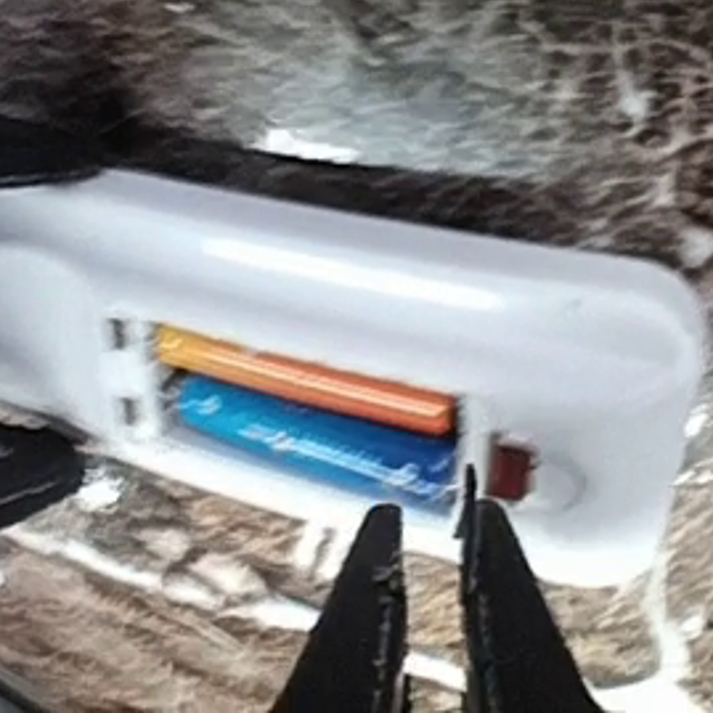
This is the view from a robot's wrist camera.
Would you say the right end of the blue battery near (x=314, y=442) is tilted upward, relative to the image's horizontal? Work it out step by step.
Ends: right (x=455, y=482); left (x=176, y=396)
Result: no
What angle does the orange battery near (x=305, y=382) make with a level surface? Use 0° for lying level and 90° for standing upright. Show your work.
Ends: left (x=154, y=342); right (x=457, y=415)
Axis, right to left (right, down, forward): x=-0.93, y=-0.20, z=0.32
Up: x=-0.35, y=0.50, z=-0.79
Result: 1 degree
